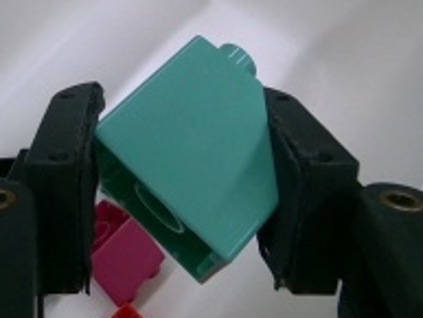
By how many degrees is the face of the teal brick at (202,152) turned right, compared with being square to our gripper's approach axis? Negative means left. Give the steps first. Normal (right, down, forward): (0.15, -0.35, -0.92)
Fingers: (-0.15, -0.41, 0.90)
Result: 0
